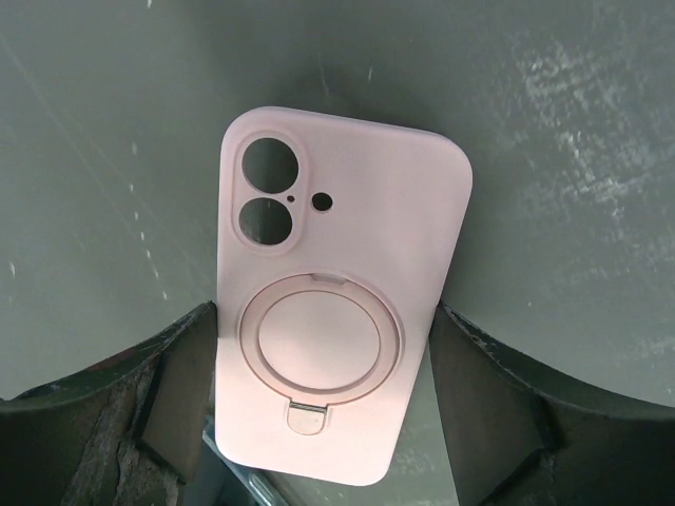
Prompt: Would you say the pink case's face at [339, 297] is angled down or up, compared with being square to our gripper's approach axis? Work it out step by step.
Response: Normal (right, down, forward): x=-0.06, y=0.38, z=-0.92
Fingers: x=0.00, y=-0.76, z=0.65
Result: Up

